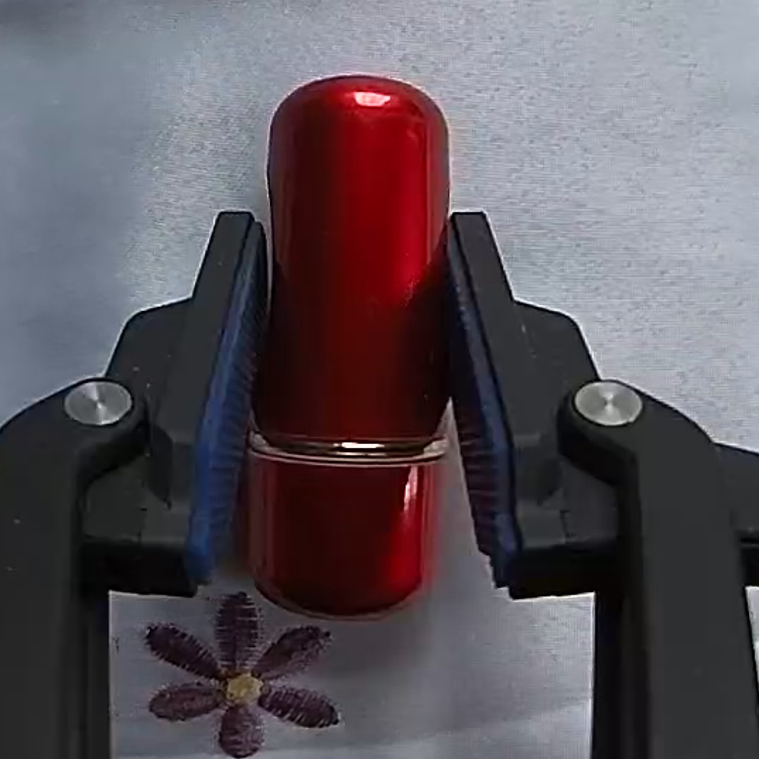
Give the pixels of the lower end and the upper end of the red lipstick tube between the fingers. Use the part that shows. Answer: (x=323, y=614) and (x=377, y=77)
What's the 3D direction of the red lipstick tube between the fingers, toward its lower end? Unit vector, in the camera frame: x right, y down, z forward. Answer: [-0.09, 0.99, 0.12]
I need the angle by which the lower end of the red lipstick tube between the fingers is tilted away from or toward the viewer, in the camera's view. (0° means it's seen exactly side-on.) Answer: Away by 5°
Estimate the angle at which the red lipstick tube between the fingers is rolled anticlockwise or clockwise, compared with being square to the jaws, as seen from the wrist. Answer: Clockwise by 6°
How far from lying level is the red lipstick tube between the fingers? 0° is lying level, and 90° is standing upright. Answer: 1°
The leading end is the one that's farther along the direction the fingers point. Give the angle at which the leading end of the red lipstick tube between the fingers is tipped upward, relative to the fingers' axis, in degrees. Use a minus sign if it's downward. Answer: 57
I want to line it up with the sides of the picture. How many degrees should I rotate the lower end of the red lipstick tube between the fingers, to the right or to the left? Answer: Turn it right by 6°
